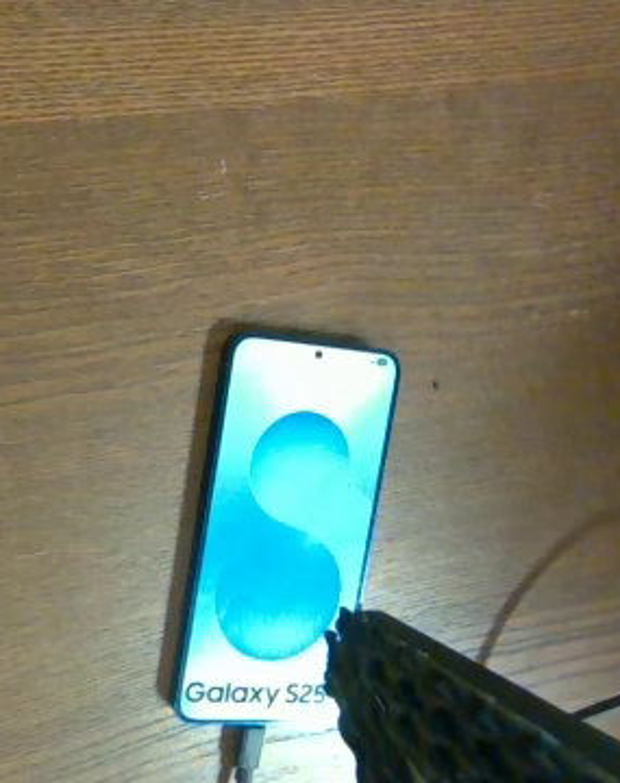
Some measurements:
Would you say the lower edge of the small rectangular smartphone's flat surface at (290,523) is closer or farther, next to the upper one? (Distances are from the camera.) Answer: Farther
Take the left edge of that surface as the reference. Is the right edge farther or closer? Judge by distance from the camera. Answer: Farther
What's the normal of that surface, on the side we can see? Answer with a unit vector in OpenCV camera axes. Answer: (0.54, 0.11, -0.84)
